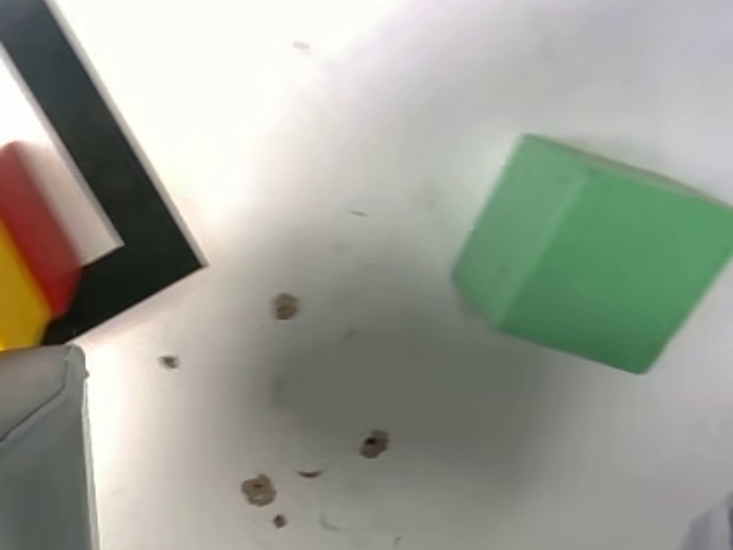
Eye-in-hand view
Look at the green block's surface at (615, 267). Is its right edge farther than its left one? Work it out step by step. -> Normal (right, down, forward): x=0.15, y=0.33, z=-0.93
Result: yes
